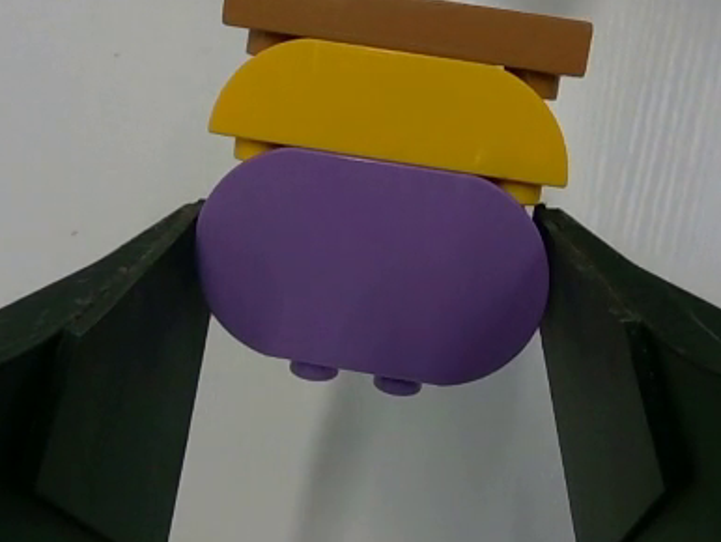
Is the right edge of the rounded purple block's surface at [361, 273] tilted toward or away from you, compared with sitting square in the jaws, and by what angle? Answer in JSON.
{"direction": "toward", "degrees": 5}
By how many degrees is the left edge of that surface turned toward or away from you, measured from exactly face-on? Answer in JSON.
{"direction": "away", "degrees": 9}
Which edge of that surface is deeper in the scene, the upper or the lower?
lower
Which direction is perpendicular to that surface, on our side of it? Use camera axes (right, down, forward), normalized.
[-0.15, 0.18, -0.97]
